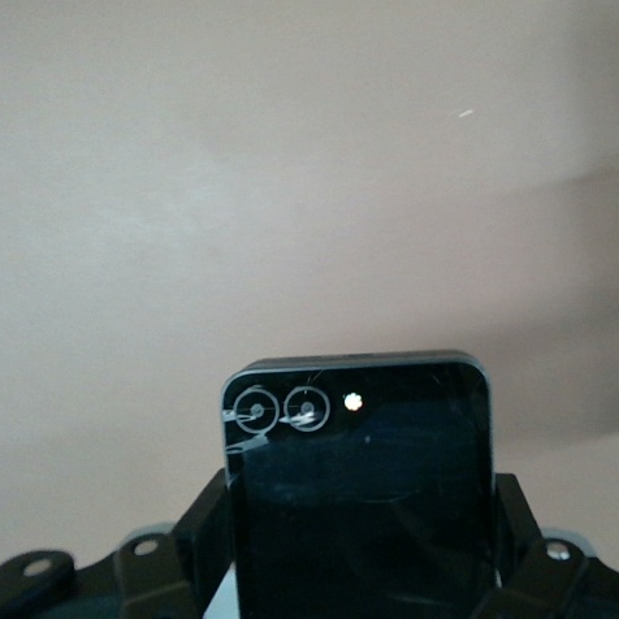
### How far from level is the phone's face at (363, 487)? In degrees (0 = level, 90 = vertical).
5°.

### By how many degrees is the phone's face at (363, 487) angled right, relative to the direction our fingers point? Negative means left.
1

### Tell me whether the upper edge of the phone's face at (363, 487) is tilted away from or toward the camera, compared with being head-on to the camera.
Toward the camera.

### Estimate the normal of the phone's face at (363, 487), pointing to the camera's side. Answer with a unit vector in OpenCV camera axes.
x=-0.16, y=0.11, z=-0.98

